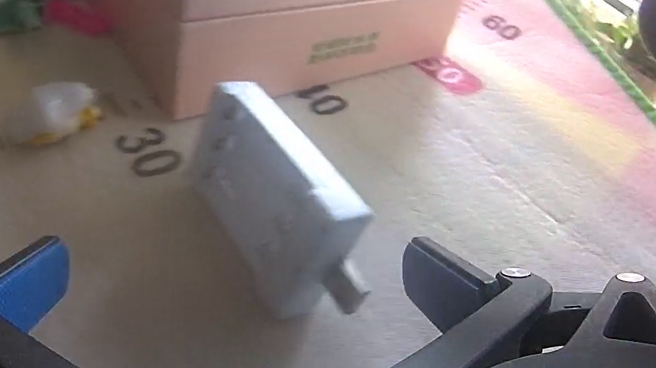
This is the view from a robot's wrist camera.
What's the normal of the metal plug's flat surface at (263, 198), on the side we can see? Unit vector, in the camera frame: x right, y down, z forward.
[-0.75, 0.11, -0.66]
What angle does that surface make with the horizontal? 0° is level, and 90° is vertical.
78°
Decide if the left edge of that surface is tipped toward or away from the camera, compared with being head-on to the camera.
Away
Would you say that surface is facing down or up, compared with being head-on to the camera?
Down
